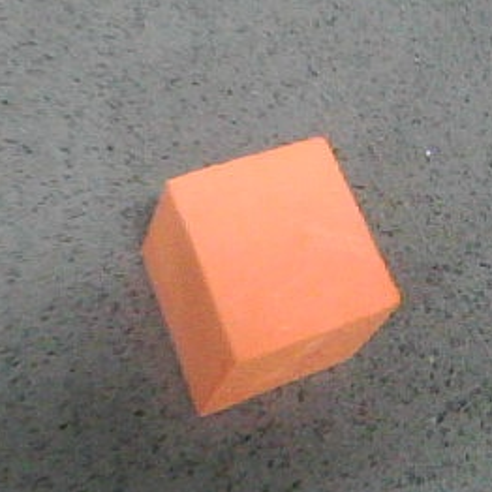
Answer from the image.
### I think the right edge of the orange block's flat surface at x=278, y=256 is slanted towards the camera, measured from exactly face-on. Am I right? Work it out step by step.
Normal (right, down, forward): (0.24, -0.42, -0.88)
Result: Nope.

